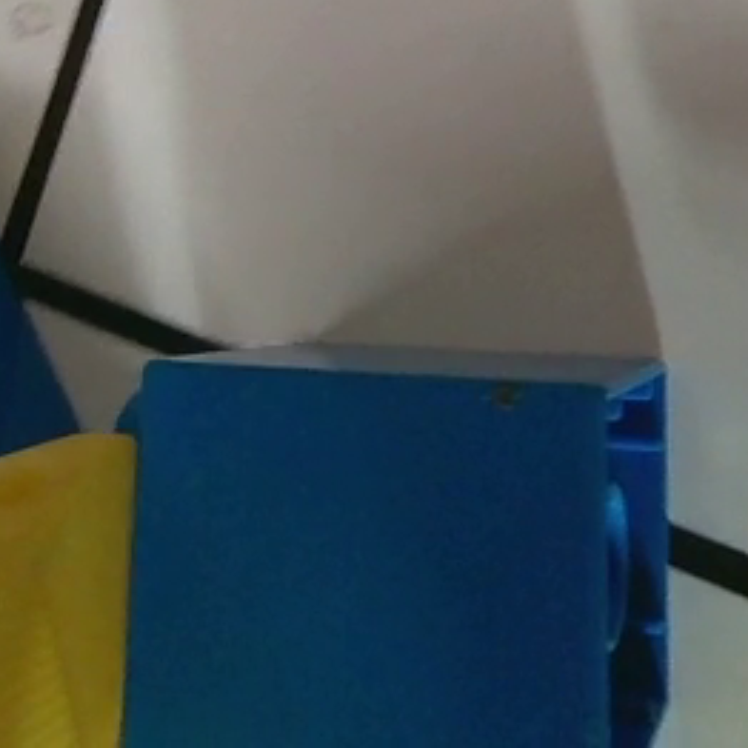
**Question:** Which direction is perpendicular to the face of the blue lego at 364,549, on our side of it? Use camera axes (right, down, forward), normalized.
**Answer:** x=-0.34, y=0.12, z=-0.93

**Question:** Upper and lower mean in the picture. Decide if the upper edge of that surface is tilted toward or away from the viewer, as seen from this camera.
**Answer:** toward

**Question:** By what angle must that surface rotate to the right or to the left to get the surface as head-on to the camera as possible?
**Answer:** turn it right by 21°

